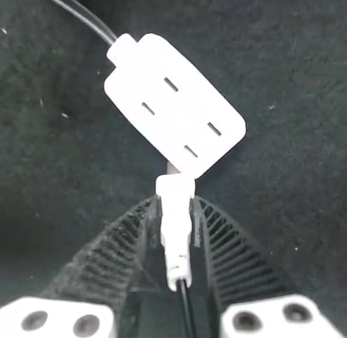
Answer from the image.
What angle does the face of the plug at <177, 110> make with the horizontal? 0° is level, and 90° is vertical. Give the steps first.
Normal (right, down, forward): (-0.11, 0.36, -0.93)
Up: (-0.12, 0.31, -0.94)
Result: 3 degrees

